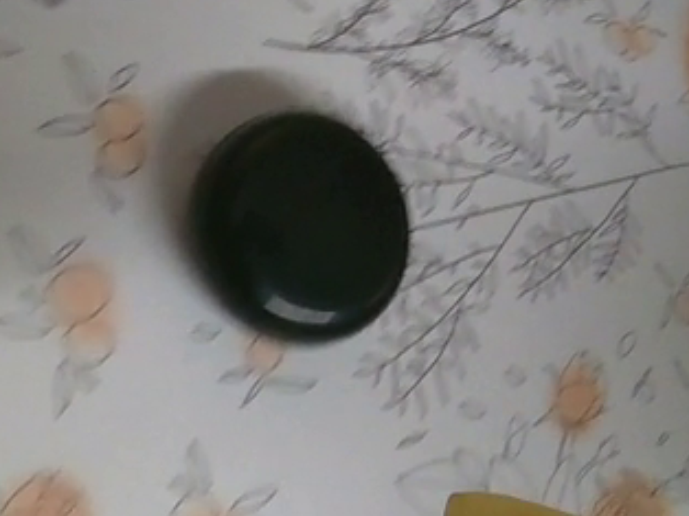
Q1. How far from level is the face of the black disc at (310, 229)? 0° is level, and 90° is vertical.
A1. 1 degree.

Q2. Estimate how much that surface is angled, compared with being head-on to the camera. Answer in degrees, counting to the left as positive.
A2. -30

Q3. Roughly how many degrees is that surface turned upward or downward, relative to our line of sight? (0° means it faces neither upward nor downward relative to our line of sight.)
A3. 7 degrees upward.

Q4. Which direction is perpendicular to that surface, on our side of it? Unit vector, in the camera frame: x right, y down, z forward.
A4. (0.53, -0.07, -0.84)

